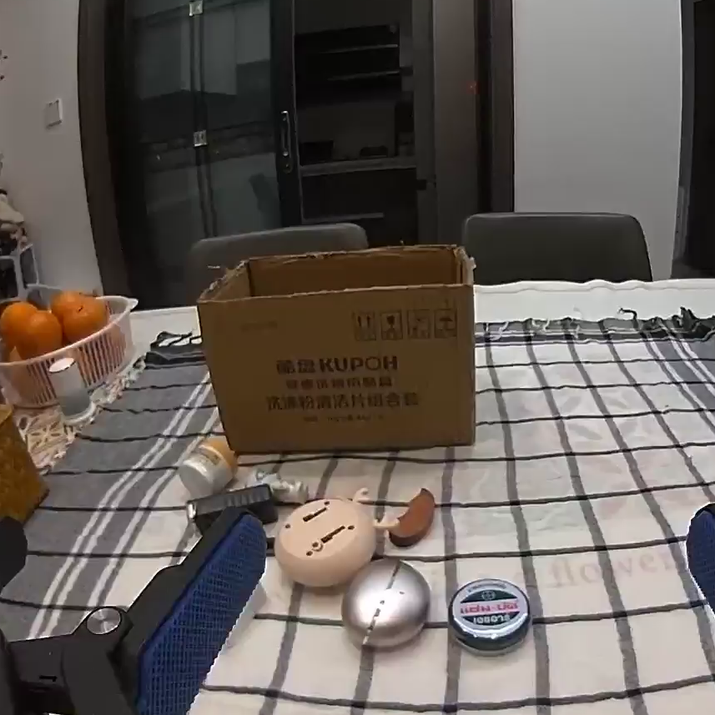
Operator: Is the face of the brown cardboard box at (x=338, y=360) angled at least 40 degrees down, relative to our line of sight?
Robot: nope
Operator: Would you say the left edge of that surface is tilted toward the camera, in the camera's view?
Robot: nope
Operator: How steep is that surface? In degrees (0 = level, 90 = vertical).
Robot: 90 degrees
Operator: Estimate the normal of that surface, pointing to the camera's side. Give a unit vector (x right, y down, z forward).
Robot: x=-0.12, y=0.44, z=-0.89
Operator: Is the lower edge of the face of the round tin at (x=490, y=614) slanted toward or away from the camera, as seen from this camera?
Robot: toward
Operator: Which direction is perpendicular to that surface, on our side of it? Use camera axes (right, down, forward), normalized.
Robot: x=-0.12, y=-0.90, z=-0.43
